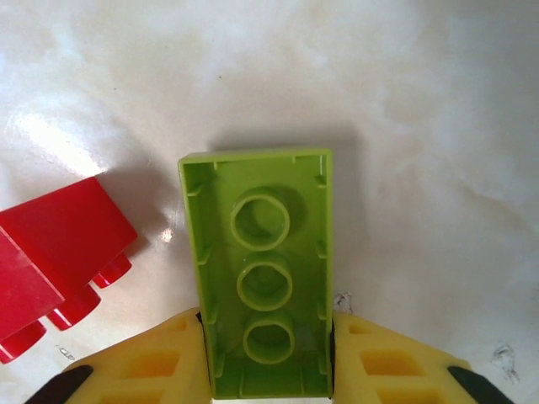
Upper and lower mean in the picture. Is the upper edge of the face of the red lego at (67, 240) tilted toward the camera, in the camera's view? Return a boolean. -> False
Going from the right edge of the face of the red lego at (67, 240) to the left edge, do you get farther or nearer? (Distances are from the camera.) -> Nearer.
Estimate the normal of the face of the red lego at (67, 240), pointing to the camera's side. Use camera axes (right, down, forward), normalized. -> (0.84, -0.48, -0.25)
